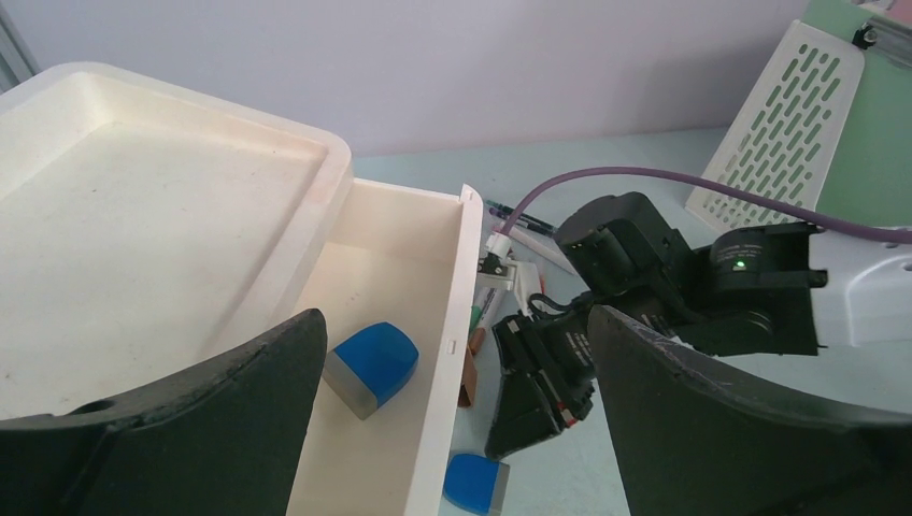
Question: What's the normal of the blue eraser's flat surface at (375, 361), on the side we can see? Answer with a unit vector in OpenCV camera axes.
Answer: [0.27, -0.68, -0.69]

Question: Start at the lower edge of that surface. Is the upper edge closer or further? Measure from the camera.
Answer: further

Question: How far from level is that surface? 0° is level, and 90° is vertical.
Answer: 11 degrees

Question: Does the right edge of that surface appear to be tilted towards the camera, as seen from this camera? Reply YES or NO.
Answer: NO

